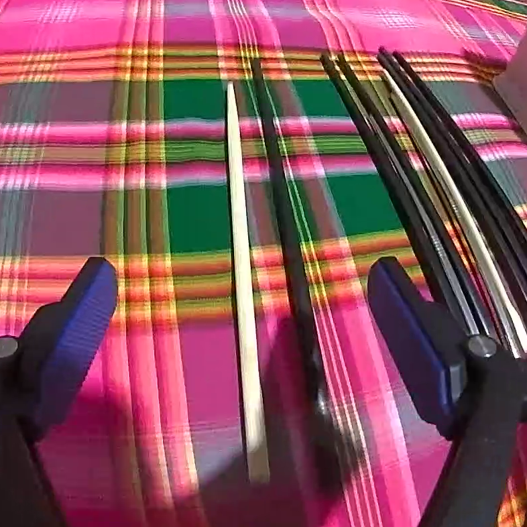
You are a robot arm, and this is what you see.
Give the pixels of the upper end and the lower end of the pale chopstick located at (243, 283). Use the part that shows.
(230, 81) and (257, 482)

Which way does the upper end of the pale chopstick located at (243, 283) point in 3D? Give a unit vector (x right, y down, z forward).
x=-0.09, y=-0.91, z=0.41

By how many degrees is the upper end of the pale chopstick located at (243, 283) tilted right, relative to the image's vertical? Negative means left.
-4

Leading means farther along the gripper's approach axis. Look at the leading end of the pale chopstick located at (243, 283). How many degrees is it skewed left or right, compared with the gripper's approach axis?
4° left

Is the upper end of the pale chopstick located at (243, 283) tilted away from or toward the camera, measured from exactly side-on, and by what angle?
28° away from the camera

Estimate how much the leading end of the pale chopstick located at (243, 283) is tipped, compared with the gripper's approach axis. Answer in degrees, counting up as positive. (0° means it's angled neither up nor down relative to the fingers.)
35

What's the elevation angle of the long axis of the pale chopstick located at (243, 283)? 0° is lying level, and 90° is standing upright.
0°

